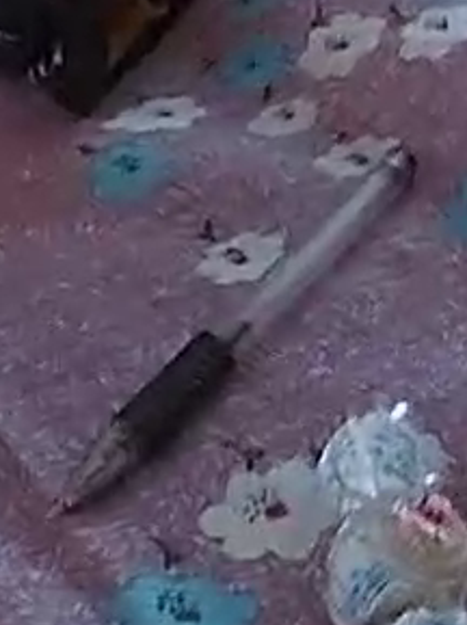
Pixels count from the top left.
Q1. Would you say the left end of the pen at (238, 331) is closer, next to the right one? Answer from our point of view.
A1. yes

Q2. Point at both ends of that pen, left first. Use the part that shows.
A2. (58, 507) and (413, 156)

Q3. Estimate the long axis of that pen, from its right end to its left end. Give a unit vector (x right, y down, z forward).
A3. x=-0.56, y=0.54, z=-0.63

